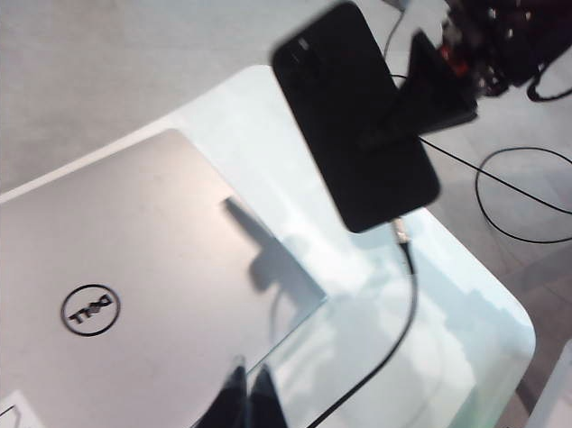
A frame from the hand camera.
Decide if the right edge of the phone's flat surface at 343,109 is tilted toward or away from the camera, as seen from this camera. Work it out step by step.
Normal (right, down, forward): [-0.32, 0.10, -0.94]
Result: Toward
